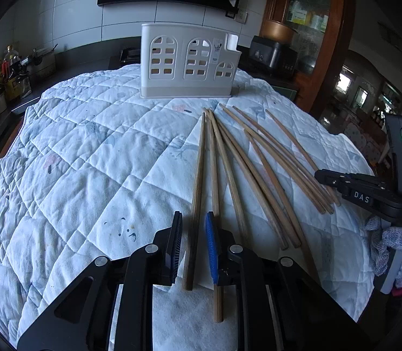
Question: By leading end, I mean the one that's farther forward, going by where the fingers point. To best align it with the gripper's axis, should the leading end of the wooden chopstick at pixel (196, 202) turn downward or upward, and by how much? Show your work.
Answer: Ends: upper (204, 113); lower (187, 290)
Axis, lower to upper (right, down, forward): x=0.06, y=-0.75, z=0.66
Fingers: x=-0.05, y=-0.27, z=0.96
Result: turn it downward by 33 degrees

